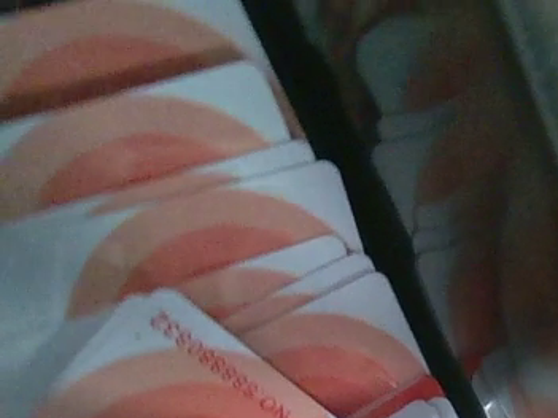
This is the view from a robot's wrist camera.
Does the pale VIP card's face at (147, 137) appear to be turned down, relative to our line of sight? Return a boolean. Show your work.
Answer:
Normal (right, down, forward): x=0.07, y=-0.15, z=-0.99
Result: False
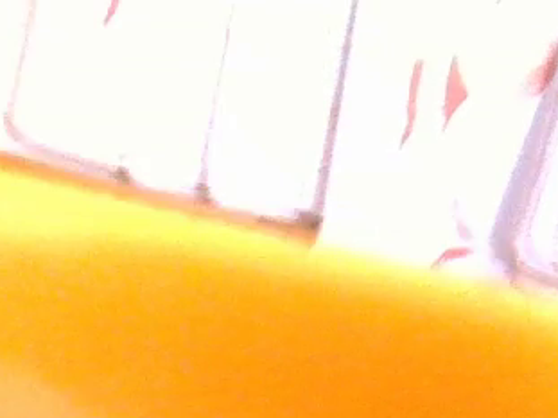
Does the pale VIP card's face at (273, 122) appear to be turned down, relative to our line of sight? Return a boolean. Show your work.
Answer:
Normal (right, down, forward): x=-0.02, y=-0.17, z=-0.98
Result: False
